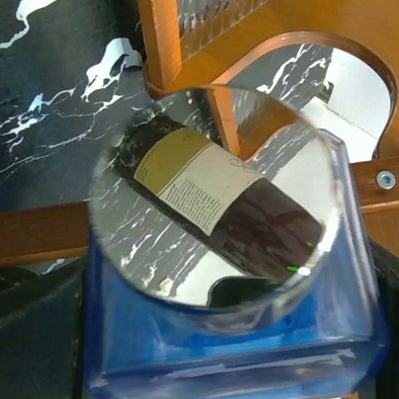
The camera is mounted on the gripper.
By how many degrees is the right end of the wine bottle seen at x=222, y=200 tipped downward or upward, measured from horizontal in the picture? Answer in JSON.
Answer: {"direction": "down", "degrees": 38}
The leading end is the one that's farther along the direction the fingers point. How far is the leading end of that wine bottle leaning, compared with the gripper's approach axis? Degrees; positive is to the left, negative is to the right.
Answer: 49
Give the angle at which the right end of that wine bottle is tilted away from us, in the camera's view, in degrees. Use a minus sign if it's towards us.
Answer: -24
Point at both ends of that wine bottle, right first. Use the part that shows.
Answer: x=311, y=270 and x=132, y=129
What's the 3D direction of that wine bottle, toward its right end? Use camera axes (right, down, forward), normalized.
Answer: (0.70, 0.57, -0.43)
